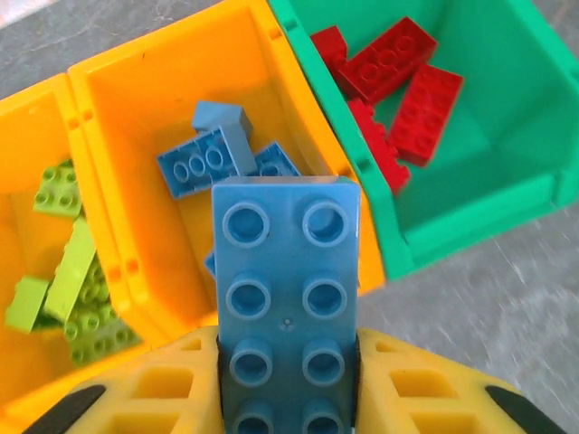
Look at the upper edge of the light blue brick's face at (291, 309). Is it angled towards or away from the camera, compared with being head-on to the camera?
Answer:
towards the camera
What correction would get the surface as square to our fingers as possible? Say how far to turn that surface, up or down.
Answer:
turn it down by 19 degrees
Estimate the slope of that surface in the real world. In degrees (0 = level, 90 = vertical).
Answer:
19 degrees
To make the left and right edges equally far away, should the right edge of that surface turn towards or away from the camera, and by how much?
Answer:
0 degrees
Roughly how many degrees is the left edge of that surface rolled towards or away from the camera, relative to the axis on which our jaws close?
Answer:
0 degrees
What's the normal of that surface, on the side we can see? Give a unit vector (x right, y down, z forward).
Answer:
[-0.01, 0.14, -0.99]
